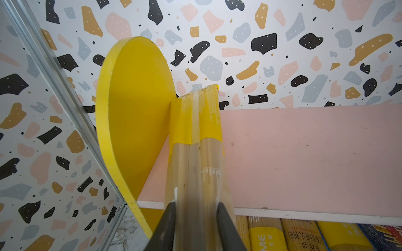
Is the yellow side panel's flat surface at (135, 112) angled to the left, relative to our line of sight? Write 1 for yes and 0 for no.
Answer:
0
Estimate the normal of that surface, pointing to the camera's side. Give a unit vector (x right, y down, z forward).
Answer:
[0.99, -0.02, -0.15]
